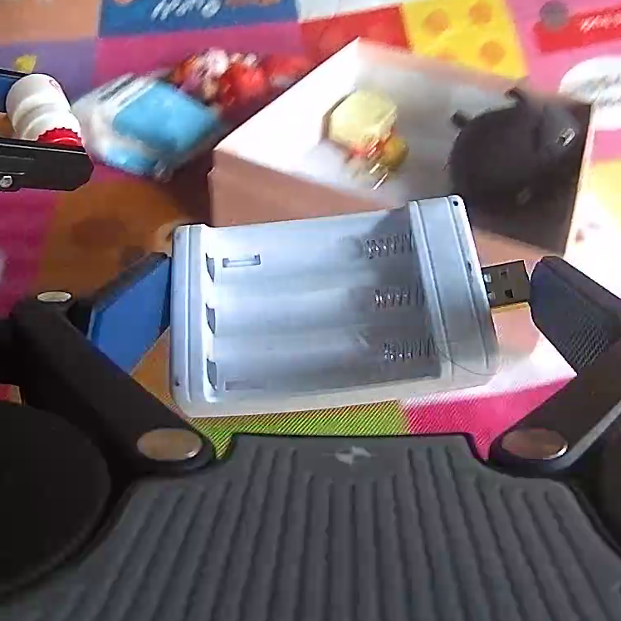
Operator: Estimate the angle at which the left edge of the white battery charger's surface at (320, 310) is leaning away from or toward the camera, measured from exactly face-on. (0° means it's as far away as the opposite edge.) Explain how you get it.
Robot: Normal (right, down, forward): x=-0.12, y=-0.23, z=-0.97
Result: 6 deg away from the camera
